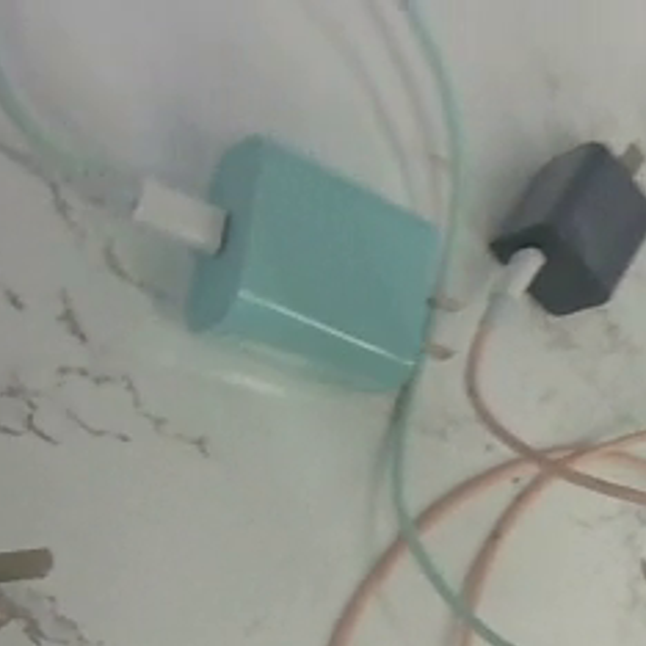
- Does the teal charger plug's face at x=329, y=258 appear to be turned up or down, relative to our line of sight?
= up
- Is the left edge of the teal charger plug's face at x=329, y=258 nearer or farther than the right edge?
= nearer
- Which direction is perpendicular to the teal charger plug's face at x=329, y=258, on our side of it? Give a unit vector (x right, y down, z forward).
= x=0.44, y=-0.22, z=-0.87
